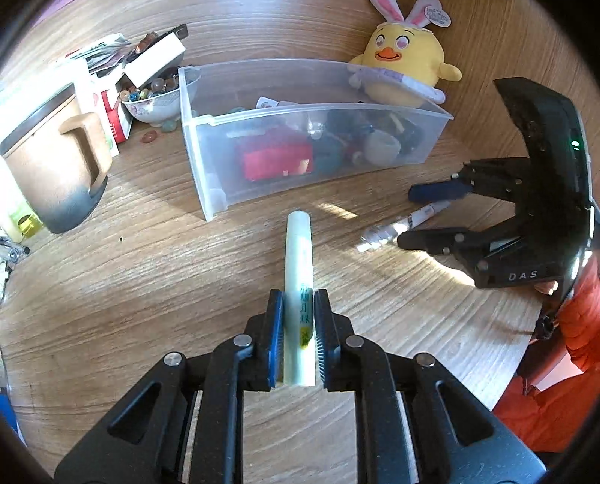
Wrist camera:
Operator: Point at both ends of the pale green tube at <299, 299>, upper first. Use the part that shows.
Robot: <299, 210> and <299, 386>
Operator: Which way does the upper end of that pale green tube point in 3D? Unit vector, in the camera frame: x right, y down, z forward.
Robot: x=0.00, y=-0.82, z=0.57
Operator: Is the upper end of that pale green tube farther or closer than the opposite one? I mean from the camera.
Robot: Farther
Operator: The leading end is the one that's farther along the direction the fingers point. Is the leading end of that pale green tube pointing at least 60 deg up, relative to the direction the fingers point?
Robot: Nope
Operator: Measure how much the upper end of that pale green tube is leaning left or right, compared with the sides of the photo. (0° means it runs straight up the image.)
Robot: 0 deg
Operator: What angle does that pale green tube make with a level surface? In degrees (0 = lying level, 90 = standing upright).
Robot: 1 deg
